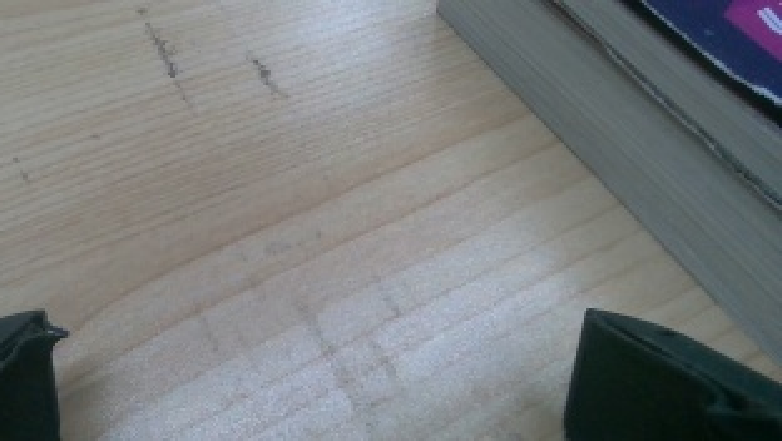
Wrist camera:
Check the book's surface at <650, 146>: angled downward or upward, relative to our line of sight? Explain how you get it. Normal (right, down, forward): x=-0.82, y=0.34, z=-0.45
Result: down
